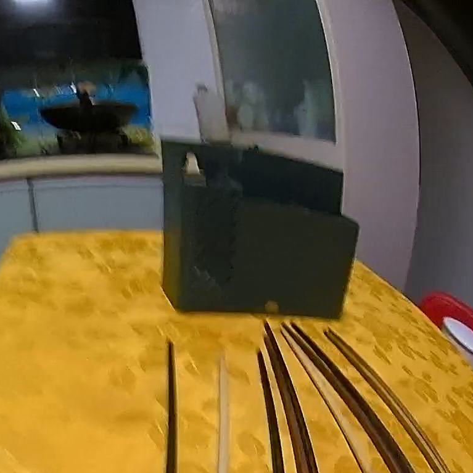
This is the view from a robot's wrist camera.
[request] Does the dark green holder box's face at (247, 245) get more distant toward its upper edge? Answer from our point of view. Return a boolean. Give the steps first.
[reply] Normal (right, down, forward): [0.39, 0.27, -0.88]
Result: False
